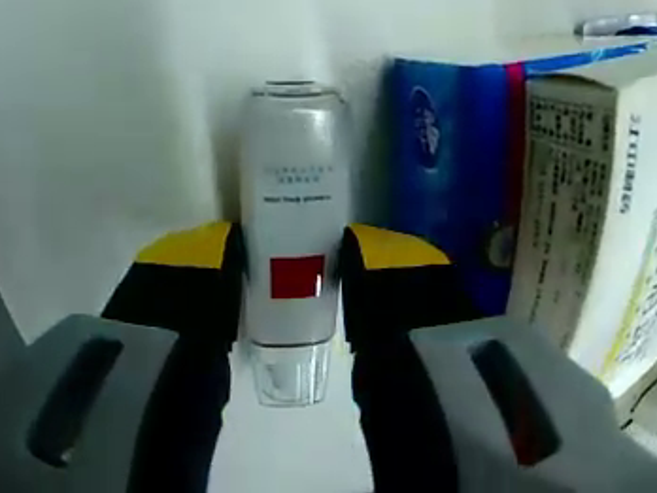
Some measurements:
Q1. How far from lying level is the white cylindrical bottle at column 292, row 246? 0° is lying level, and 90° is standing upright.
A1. 3 degrees.

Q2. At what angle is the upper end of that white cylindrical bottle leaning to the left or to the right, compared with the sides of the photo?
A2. 2 degrees right.

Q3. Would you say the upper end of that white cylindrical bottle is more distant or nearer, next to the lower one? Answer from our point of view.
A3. Nearer.

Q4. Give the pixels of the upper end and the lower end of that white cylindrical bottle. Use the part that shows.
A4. column 296, row 82 and column 285, row 405

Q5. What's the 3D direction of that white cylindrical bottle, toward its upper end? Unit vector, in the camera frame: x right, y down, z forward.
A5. (0.05, -0.90, -0.44)

